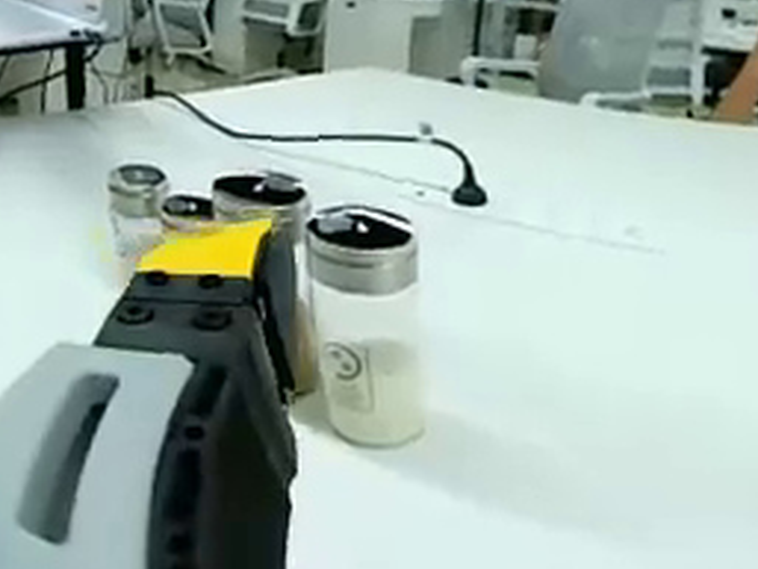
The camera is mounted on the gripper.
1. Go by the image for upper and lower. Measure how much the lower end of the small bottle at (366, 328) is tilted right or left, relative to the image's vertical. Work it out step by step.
Ends: lower (385, 446); upper (355, 207)
Result: 7 degrees right.
